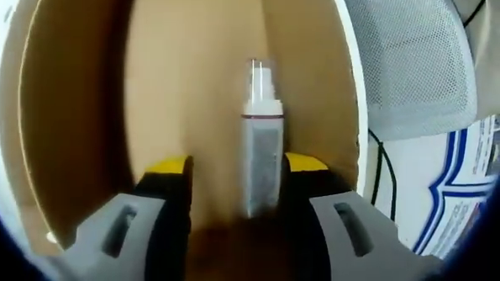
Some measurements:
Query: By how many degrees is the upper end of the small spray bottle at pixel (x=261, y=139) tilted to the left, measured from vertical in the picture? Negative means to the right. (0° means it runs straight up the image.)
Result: -1
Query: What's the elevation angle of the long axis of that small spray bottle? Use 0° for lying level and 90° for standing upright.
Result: 3 deg
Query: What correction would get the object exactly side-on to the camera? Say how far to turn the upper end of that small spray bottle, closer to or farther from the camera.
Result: turn it 7 deg farther from the camera
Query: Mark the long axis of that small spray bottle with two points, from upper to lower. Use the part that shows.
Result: (x=260, y=59) and (x=259, y=217)
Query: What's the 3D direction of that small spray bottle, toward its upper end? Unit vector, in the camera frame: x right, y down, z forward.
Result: [0.00, -1.00, -0.10]
